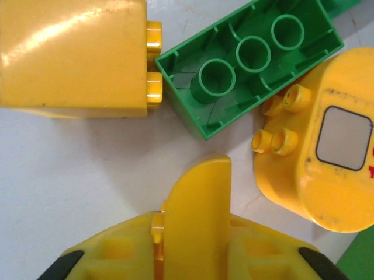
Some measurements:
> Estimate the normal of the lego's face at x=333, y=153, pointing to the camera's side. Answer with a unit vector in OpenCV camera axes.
(0.14, 0.01, -0.99)
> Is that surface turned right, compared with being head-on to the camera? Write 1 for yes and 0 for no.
1
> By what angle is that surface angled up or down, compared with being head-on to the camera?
down by 4°
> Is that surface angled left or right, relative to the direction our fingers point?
right
